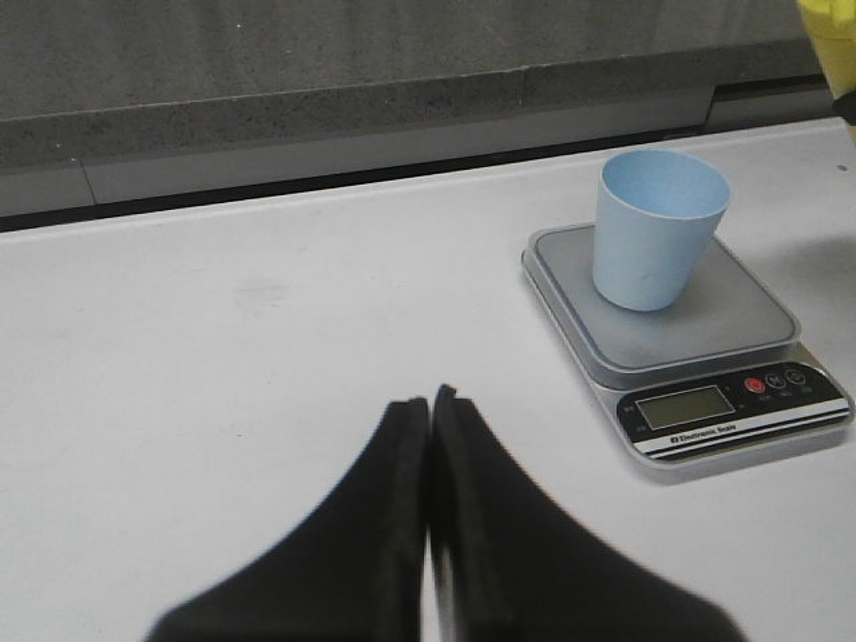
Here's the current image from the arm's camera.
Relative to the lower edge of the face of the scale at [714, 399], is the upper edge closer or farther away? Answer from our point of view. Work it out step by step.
Normal (right, down, forward): (0.04, -0.65, -0.76)
Result: Farther away.
